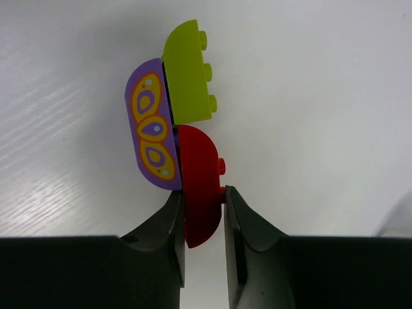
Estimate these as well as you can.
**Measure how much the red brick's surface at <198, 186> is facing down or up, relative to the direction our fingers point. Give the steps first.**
Normal (right, down, forward): (0.21, 0.16, -0.97)
Fingers: (0.00, -0.75, 0.67)
Result: 39° up

